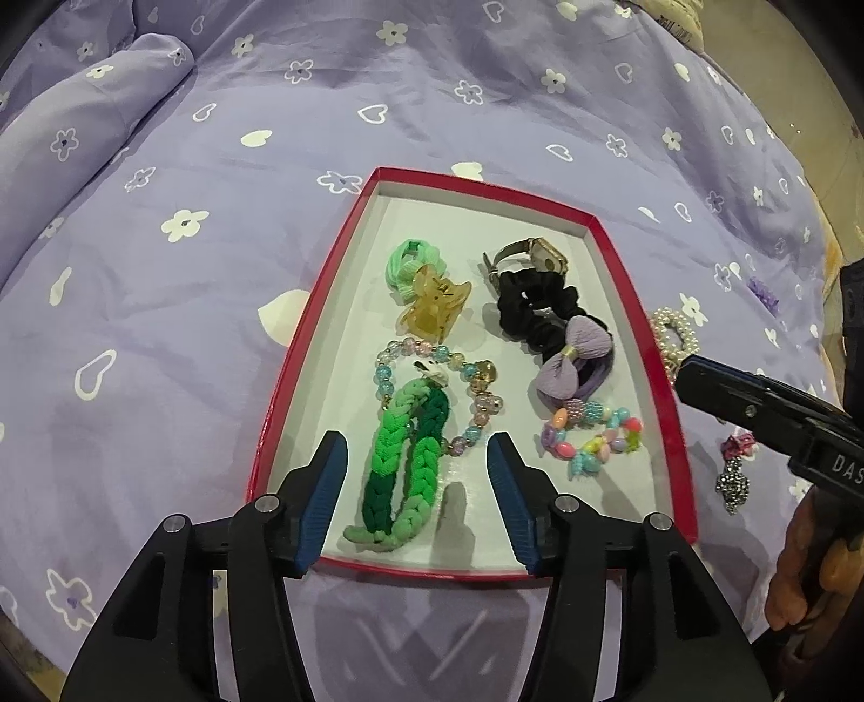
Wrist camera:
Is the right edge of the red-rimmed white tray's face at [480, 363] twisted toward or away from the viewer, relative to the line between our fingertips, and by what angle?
Away by 6 deg
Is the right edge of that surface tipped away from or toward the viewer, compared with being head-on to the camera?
Away
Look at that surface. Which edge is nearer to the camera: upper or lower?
Lower
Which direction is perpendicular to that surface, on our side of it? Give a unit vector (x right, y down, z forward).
x=0.16, y=-0.57, z=-0.81
